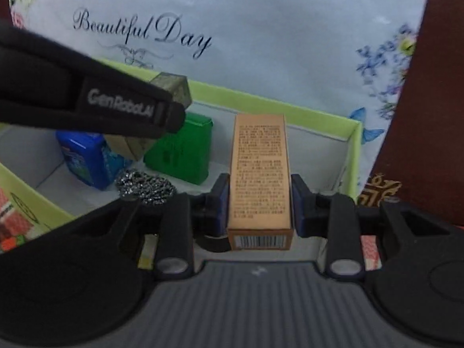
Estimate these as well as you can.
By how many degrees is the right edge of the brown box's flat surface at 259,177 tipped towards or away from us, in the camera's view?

Towards by 3°.

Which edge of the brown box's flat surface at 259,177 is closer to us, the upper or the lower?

Lower.

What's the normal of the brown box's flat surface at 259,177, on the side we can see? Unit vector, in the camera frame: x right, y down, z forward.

x=-0.10, y=-0.66, z=-0.75

